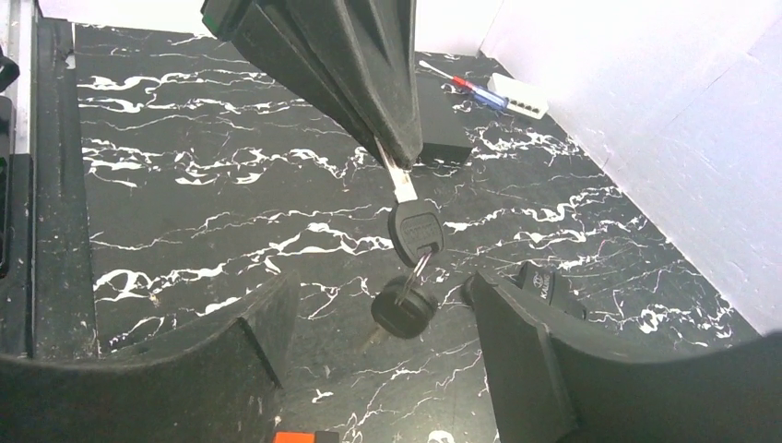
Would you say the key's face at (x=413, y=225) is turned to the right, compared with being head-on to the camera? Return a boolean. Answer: true
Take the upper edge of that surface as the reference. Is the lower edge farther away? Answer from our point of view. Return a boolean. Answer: false
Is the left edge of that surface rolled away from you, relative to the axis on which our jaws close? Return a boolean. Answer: false
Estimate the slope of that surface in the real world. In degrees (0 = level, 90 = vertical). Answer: 21 degrees
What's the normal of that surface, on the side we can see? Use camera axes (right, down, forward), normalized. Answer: [0.56, -0.35, -0.75]
